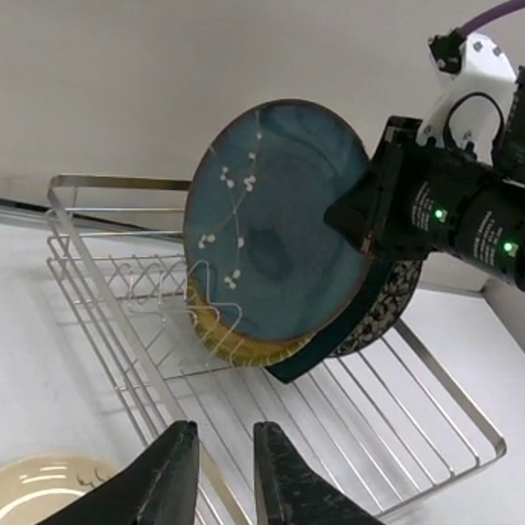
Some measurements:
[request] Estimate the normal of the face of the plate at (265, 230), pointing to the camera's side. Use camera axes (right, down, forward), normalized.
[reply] [-0.54, 0.06, -0.84]
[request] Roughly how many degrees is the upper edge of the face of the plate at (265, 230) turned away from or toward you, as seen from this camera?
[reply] toward me by 1 degree
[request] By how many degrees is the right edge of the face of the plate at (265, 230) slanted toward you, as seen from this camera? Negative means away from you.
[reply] 32
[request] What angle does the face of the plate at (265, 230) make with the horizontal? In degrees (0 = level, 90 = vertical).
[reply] 81 degrees
